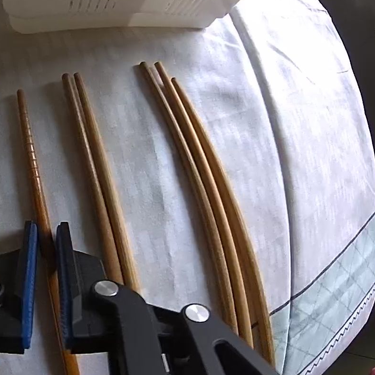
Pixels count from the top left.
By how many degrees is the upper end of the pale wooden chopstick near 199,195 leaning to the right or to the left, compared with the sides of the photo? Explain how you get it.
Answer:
Ends: upper 143,61; lower 233,333
Result: 18 degrees to the left.
